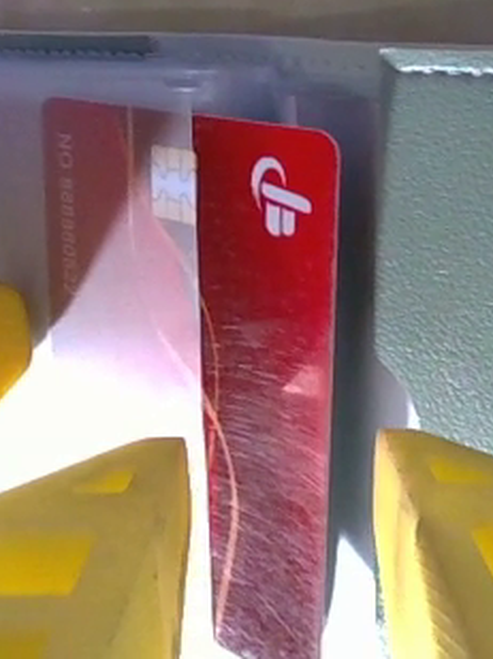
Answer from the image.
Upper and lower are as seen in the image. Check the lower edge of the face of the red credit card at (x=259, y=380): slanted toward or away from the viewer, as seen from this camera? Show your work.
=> Normal (right, down, forward): x=-0.56, y=0.35, z=-0.75
Result: Away.
